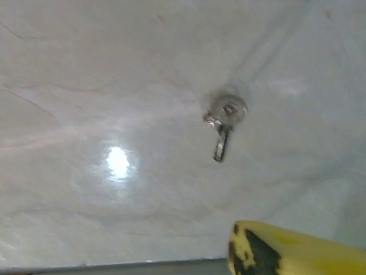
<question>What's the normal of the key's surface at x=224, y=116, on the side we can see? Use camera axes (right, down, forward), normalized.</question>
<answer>x=0.02, y=0.46, z=-0.89</answer>
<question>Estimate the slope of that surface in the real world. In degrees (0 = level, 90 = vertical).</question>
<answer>1°</answer>
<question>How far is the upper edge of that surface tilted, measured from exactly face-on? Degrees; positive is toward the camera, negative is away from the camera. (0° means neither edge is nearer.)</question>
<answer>24</answer>
